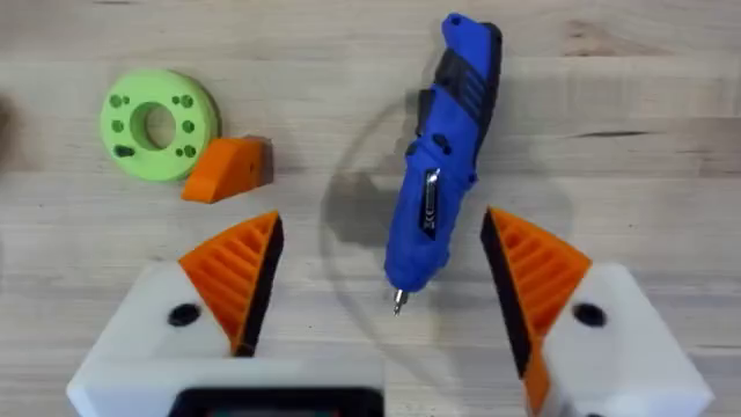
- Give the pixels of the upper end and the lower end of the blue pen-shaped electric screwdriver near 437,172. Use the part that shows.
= 483,20 and 394,313
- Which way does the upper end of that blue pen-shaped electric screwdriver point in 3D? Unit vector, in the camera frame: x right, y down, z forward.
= [0.27, -0.95, -0.13]
